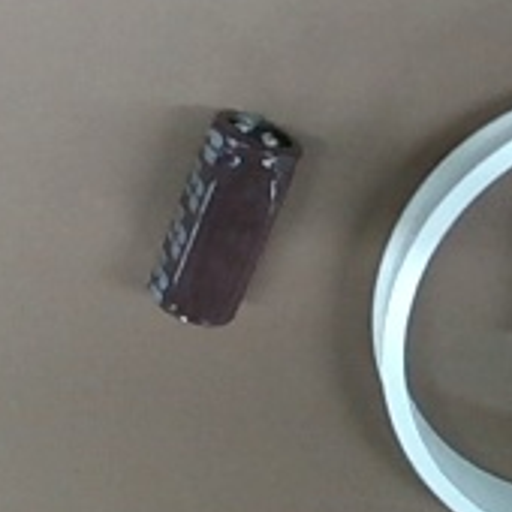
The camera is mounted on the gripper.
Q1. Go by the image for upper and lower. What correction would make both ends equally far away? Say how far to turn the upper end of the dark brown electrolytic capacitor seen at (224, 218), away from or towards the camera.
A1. Turn it away from the camera by 18°

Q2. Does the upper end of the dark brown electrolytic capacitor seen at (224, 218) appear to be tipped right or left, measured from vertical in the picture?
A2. Right

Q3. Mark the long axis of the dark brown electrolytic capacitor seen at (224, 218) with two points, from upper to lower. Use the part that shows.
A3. (265, 119) and (183, 320)

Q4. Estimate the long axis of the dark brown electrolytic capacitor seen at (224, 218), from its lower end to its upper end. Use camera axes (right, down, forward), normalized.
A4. [0.37, -0.87, -0.32]

